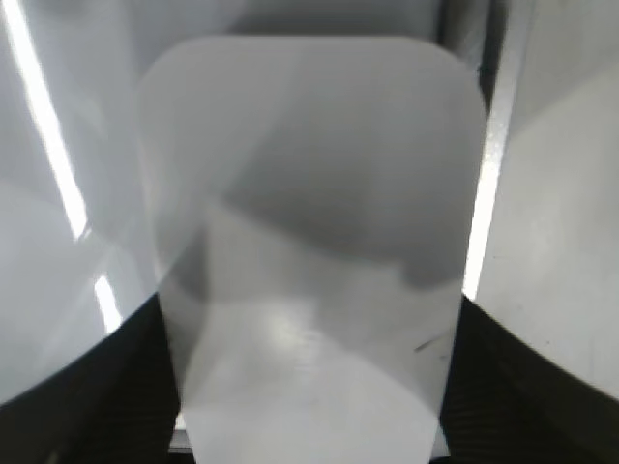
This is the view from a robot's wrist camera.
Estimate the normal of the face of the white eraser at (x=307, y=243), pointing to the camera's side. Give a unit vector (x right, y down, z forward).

(-0.04, 0.42, -0.91)

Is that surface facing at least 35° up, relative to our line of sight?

no

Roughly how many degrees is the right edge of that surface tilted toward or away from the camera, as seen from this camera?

toward by 3°

